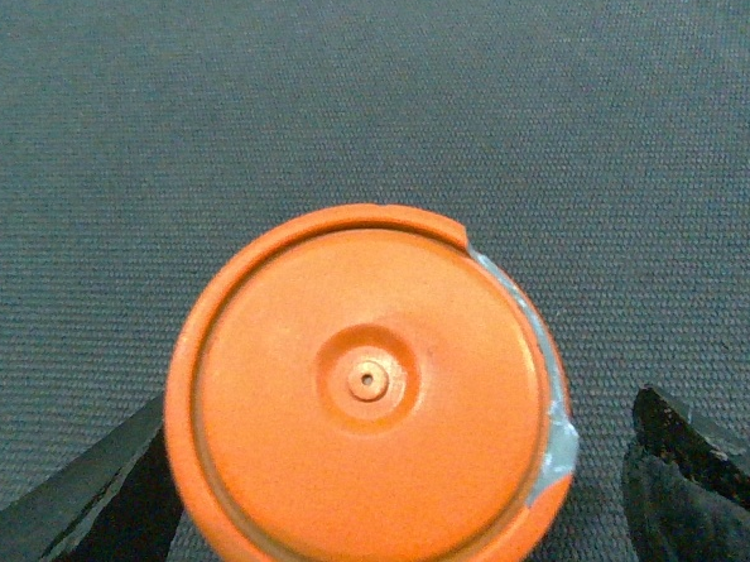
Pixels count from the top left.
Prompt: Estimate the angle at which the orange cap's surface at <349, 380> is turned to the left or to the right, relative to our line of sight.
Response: 0 degrees.

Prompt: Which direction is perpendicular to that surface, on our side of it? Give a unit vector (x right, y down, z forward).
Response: x=0.05, y=-0.23, z=-0.97

